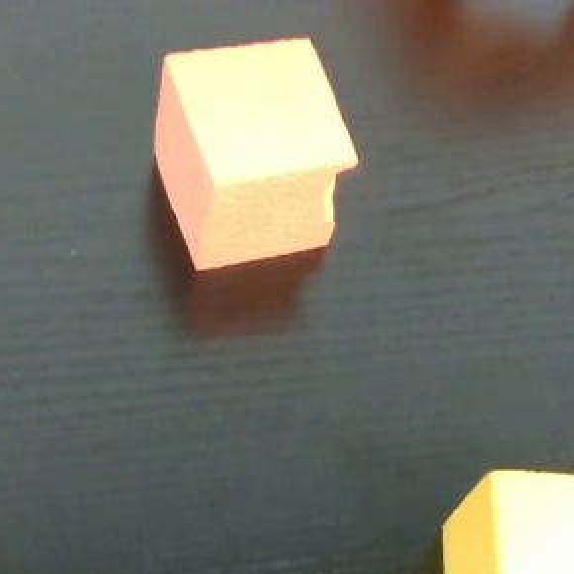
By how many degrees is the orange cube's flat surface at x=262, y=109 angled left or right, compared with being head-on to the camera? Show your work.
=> Normal (right, down, forward): (0.16, -0.54, -0.82)
Result: right by 11°
